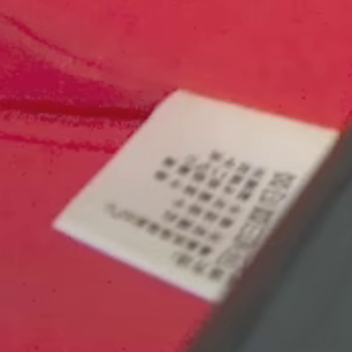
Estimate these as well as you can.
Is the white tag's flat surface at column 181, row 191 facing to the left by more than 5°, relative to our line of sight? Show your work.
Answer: Normal (right, down, forward): (-0.31, -0.36, -0.88)
Result: Yes.
